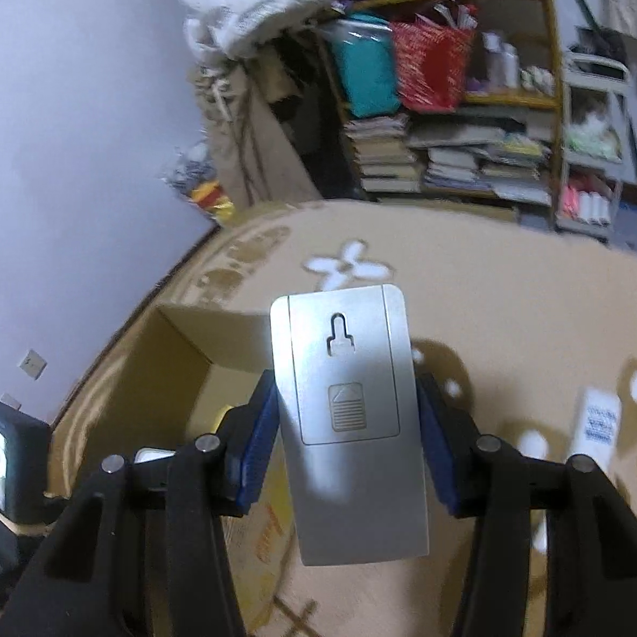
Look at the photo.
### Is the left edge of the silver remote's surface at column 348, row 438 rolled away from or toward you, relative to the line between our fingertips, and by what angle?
4° away from me

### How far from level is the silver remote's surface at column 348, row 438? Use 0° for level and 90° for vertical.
29°

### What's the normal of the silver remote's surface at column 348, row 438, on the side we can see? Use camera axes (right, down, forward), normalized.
(-0.14, -0.21, -0.97)

